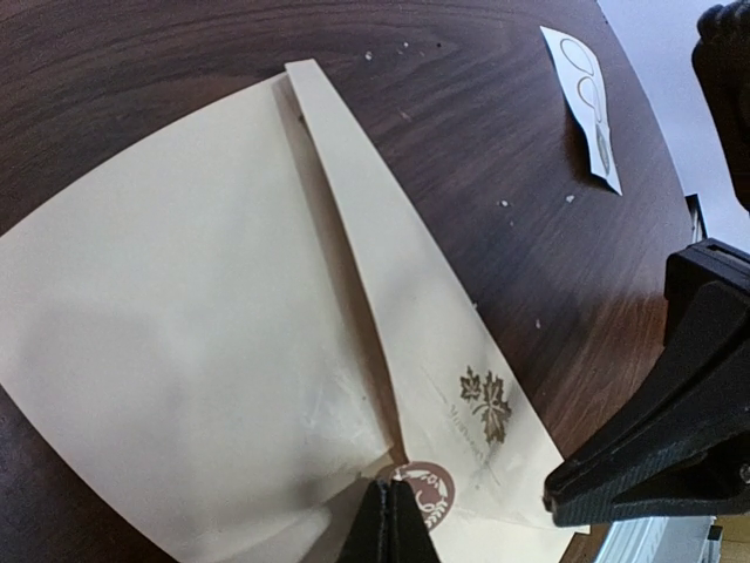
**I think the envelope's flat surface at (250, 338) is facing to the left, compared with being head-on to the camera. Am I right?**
no

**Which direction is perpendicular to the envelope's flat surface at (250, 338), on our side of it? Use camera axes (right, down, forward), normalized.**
x=0.54, y=-0.15, z=-0.83

